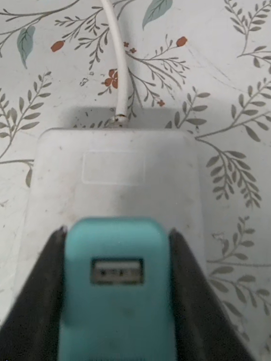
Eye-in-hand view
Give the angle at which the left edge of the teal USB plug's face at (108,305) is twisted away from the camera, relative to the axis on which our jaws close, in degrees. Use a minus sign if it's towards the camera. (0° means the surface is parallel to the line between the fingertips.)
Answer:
0
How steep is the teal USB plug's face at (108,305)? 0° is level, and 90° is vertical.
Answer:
9 degrees.
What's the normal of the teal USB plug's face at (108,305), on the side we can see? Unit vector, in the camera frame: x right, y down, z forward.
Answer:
x=0.05, y=-0.10, z=-0.99
